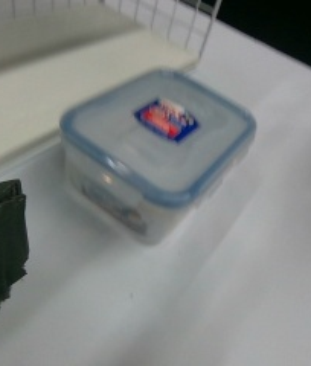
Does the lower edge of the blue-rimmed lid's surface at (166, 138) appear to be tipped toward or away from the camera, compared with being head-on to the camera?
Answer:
Toward.
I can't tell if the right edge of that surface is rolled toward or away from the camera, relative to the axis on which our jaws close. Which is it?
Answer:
Away.
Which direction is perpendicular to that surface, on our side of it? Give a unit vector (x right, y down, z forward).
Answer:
[0.23, -0.66, -0.71]
